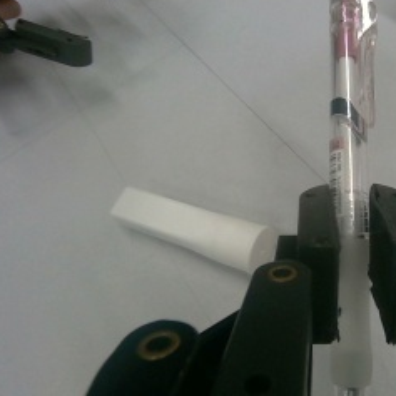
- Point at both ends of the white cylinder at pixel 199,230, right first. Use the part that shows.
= 274,254 and 114,202
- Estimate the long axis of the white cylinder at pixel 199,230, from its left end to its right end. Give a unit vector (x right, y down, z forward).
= [0.77, 0.23, -0.59]
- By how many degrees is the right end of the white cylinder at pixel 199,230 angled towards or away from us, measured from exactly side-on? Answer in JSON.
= {"direction": "towards", "degrees": 37}
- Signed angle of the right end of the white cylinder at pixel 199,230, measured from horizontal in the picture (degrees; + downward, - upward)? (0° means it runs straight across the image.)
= 18
